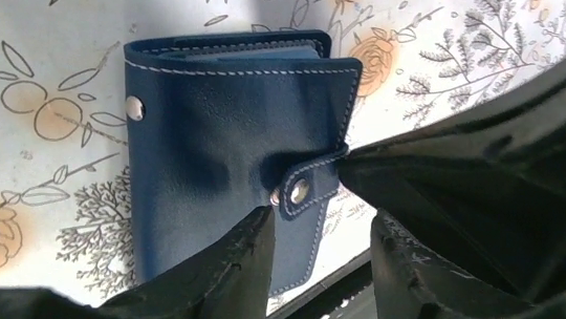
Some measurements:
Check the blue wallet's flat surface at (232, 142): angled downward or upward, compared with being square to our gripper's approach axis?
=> upward
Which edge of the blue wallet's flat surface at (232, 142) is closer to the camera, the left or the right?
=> the left edge
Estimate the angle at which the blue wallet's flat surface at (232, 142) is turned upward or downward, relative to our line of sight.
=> 29° downward
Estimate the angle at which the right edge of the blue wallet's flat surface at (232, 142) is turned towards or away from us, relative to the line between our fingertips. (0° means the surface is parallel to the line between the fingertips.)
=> 35° away from us
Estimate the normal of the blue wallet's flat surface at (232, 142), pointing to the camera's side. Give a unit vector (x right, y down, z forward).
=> x=0.51, y=0.47, z=-0.72
